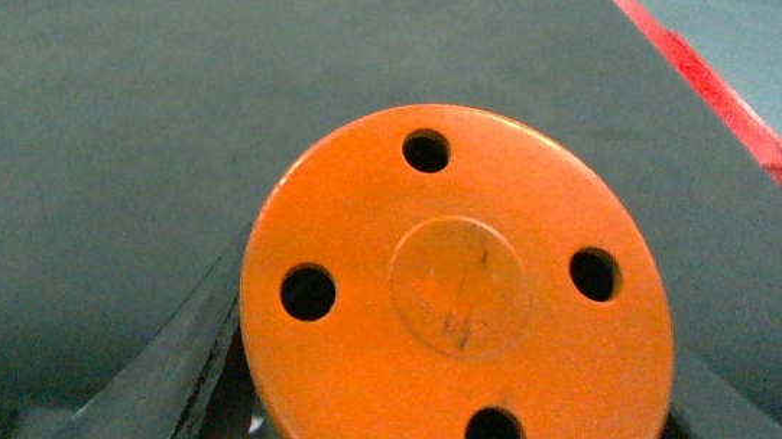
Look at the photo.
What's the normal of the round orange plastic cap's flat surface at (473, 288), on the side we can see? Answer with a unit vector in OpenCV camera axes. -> (0.09, -0.10, -0.99)
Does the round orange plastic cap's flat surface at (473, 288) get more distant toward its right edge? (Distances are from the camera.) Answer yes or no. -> Yes
